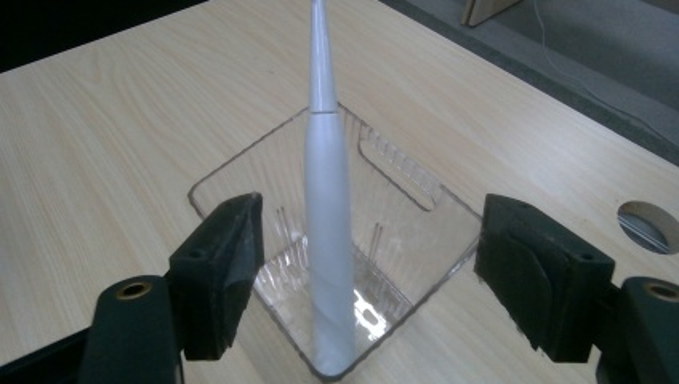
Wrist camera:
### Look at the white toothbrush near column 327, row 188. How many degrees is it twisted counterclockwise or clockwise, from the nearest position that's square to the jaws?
Counterclockwise by 3°

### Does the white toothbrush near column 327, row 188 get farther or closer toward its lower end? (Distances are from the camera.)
Farther

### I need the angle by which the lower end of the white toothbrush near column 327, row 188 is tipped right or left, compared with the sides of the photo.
Right by 3°

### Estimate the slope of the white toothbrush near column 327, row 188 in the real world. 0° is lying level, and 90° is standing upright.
43°

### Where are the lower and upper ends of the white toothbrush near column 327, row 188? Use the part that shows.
column 336, row 375 and column 318, row 0

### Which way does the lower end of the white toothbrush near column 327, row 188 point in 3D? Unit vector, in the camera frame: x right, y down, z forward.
x=0.04, y=0.99, z=0.14

